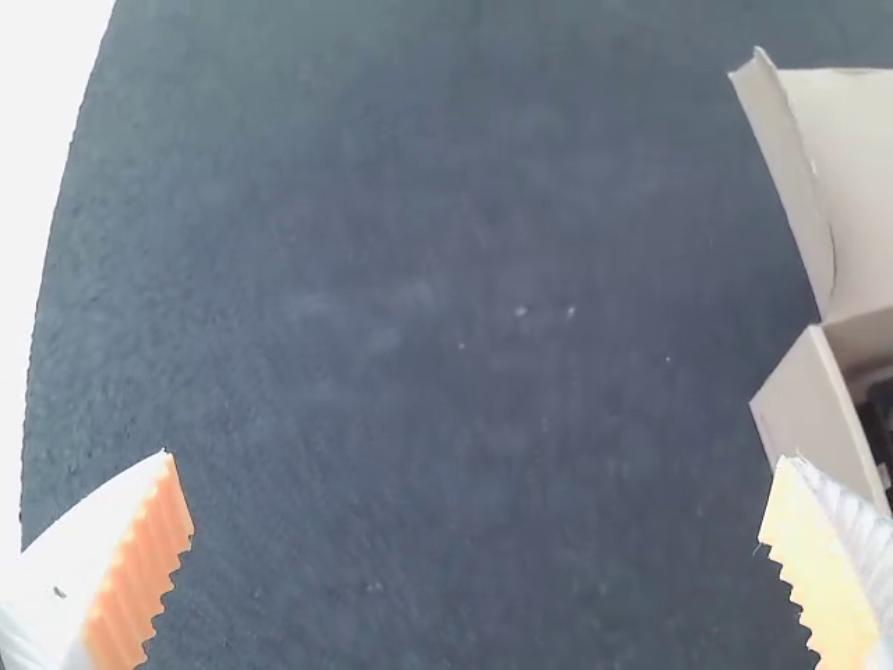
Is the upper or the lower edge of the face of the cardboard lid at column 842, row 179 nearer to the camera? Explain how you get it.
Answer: Normal (right, down, forward): [-0.06, -0.36, -0.93]
Result: The lower edge.
